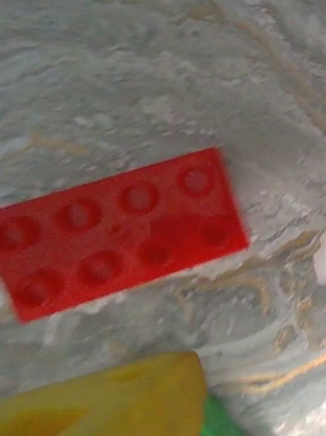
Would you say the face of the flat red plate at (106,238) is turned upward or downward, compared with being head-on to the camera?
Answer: downward
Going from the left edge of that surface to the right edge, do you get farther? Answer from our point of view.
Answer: no
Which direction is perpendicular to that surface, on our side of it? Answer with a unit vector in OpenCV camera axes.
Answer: (-0.19, 0.15, -0.97)
